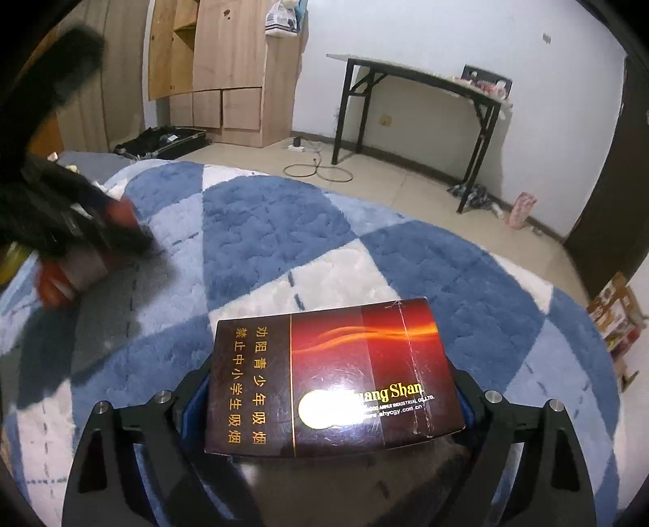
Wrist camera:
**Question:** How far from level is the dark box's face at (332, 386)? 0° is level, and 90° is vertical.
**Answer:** 7°

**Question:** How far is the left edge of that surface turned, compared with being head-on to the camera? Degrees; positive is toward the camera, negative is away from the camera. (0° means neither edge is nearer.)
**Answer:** -2

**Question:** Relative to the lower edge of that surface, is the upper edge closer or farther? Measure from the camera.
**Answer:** Farther

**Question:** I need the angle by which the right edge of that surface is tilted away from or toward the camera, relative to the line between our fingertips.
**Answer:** 3° toward

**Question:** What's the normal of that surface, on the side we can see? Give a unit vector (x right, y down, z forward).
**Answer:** (-0.06, -0.70, -0.71)

